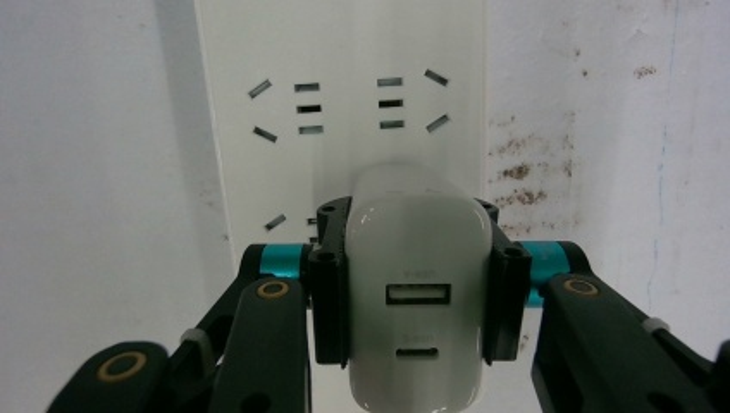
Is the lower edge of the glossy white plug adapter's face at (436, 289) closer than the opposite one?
Nope.
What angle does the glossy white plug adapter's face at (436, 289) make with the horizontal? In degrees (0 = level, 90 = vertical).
0°.
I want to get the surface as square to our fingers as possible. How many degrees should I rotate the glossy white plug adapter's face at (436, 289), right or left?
Turn it left by 1°.
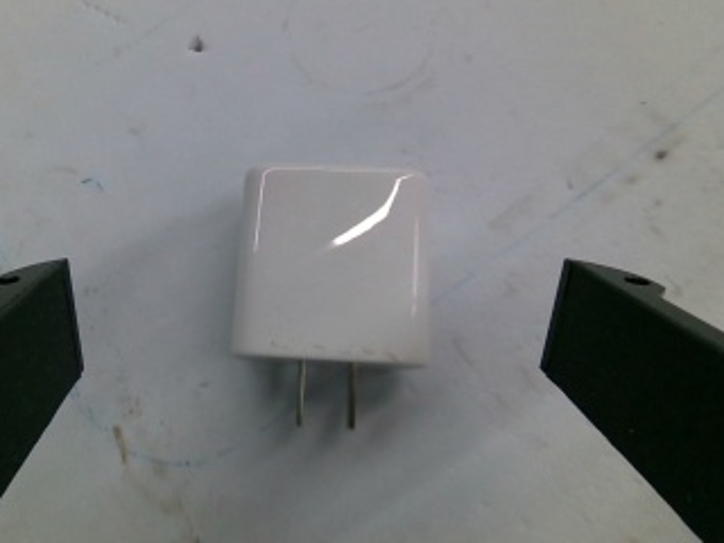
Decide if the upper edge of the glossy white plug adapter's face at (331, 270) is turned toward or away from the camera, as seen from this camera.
Away from the camera.
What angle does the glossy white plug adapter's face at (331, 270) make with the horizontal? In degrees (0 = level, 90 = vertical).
1°.
